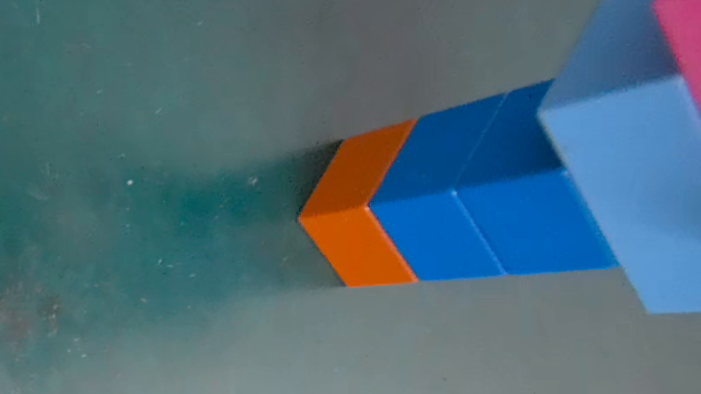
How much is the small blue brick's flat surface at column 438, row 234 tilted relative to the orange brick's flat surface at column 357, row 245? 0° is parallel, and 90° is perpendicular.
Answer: 2 degrees
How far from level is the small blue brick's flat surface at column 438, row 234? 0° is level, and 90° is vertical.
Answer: 84 degrees
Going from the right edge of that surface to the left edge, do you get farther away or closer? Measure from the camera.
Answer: farther away
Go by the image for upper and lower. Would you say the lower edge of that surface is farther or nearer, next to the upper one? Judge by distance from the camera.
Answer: farther
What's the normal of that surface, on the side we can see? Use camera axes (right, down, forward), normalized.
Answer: (-0.44, 0.64, -0.63)
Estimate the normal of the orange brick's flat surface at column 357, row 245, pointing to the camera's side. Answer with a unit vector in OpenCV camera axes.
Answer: (-0.41, 0.65, -0.64)
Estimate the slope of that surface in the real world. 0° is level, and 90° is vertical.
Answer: 86 degrees
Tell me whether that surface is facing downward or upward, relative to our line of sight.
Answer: down
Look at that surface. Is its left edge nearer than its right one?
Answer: nope
